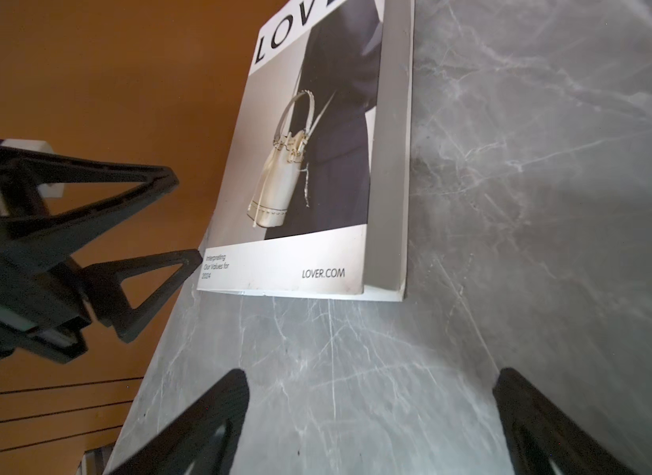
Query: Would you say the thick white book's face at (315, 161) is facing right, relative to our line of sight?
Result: no
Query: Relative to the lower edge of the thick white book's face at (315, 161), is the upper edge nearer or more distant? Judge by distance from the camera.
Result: more distant
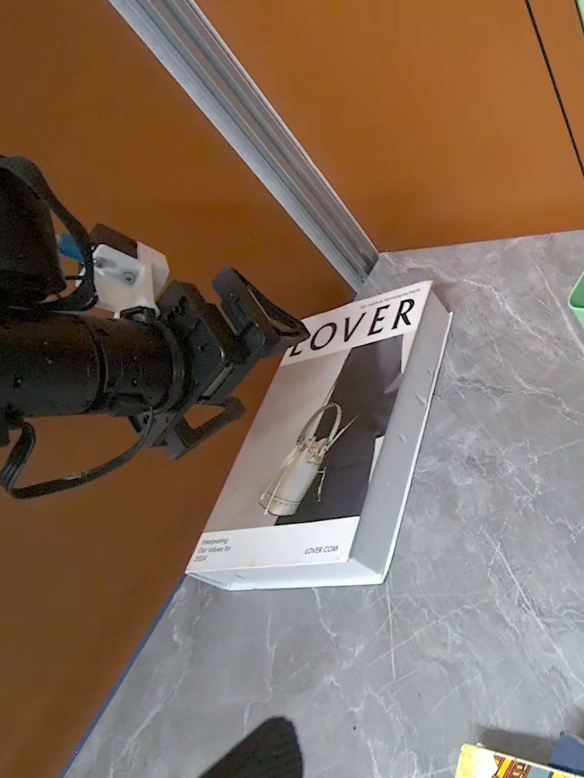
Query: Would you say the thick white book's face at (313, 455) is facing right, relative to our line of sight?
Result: no
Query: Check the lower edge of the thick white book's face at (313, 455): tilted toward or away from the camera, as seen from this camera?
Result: toward
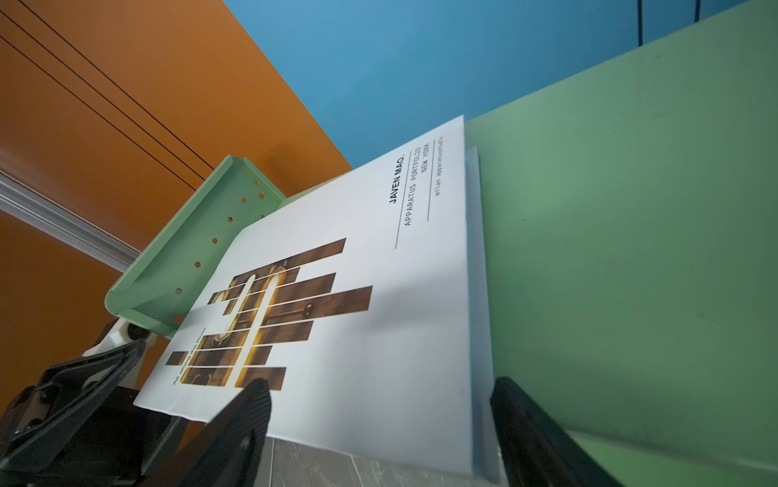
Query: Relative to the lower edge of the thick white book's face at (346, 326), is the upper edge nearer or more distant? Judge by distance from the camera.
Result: more distant
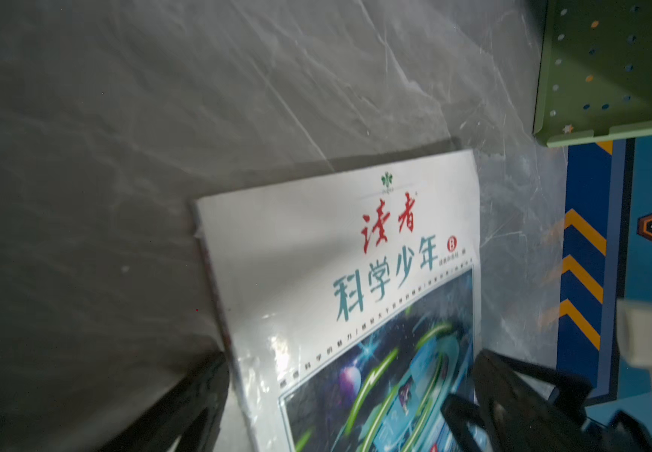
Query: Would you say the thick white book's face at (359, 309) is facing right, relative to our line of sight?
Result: yes
